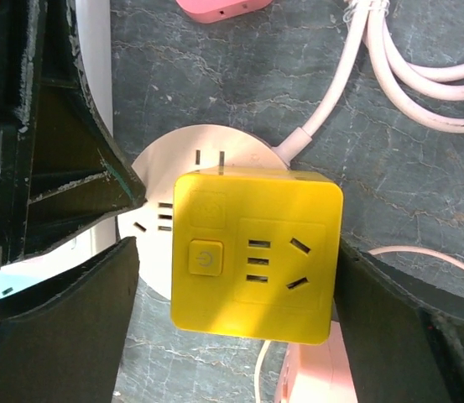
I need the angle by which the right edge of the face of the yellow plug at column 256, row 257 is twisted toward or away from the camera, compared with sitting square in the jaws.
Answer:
Toward by 5 deg.
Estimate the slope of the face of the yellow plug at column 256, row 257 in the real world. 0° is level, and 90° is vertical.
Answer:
4 deg.
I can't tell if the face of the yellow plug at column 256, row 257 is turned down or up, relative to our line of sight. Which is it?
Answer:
Down.
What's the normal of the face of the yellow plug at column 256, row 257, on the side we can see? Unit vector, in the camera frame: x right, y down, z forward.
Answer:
(-0.10, 0.13, -0.99)
